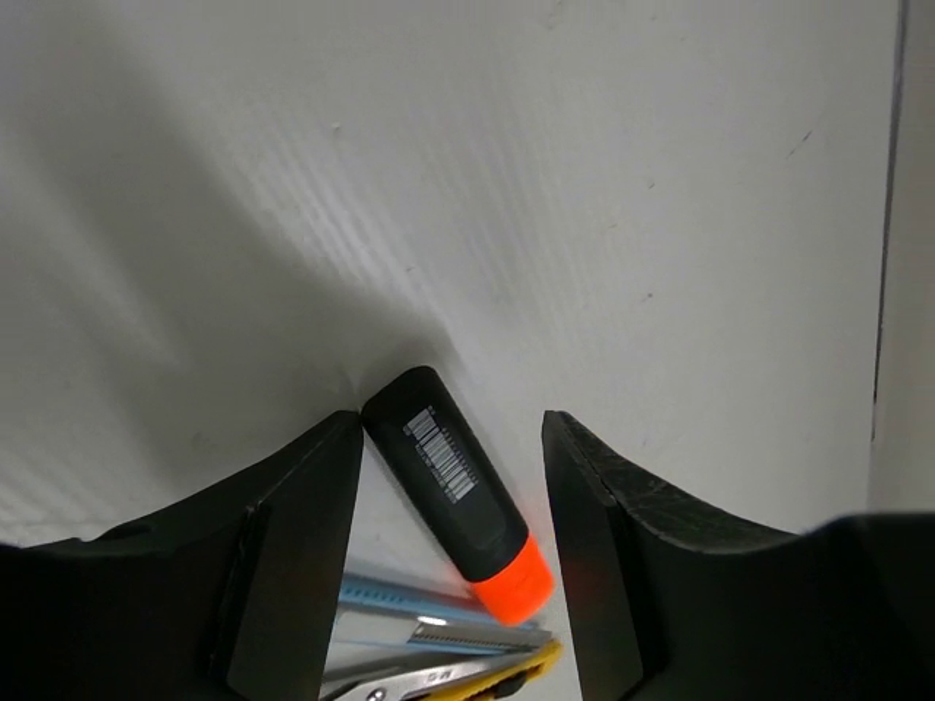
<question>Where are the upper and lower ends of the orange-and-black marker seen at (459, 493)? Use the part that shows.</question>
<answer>(393, 380) and (532, 616)</answer>
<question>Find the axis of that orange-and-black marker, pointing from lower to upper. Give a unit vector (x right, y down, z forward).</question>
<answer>x=-0.41, y=-0.82, z=-0.40</answer>
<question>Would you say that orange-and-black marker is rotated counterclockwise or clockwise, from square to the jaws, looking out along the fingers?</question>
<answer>CCW</answer>
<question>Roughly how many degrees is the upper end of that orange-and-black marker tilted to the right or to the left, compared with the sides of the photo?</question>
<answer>left by 30°</answer>
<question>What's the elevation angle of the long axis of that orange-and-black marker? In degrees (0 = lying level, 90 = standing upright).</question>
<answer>10°</answer>
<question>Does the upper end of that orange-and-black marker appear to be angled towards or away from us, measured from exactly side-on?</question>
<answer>towards</answer>
